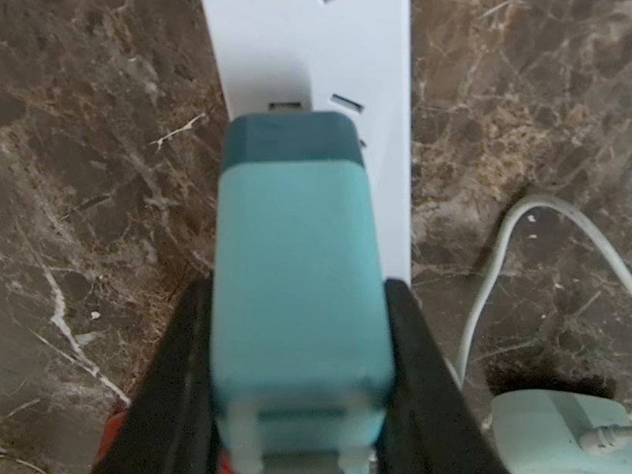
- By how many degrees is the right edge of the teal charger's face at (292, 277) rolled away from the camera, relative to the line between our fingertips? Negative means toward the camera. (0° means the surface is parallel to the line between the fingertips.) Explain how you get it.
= Normal (right, down, forward): (0.02, -0.41, -0.91)
Line between the fingertips: (1.00, -0.01, 0.03)
Result: -1
